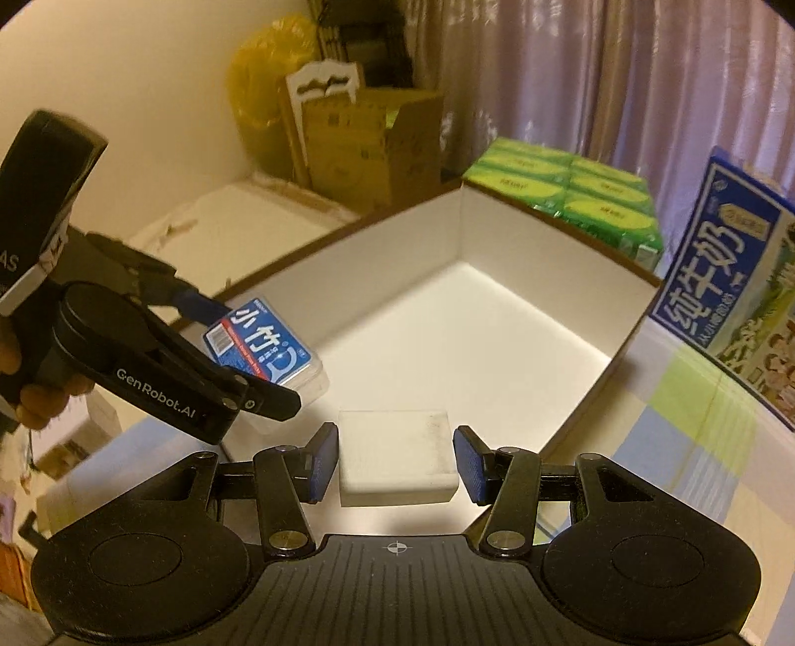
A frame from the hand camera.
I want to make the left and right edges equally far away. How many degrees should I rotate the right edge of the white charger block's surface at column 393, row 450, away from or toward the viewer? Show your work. Normal (right, down, forward): (0.06, -0.75, -0.66)
Result: turn it 4 deg toward the viewer
